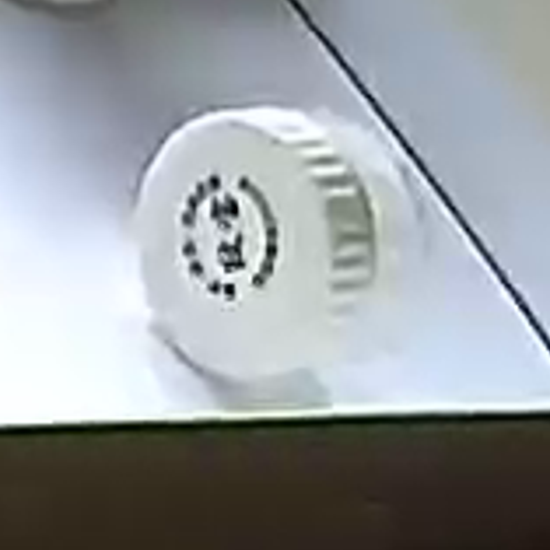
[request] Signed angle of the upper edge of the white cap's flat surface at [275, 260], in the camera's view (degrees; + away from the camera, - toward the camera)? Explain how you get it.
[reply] Normal (right, down, forward): x=-0.62, y=0.01, z=-0.79
Result: -1
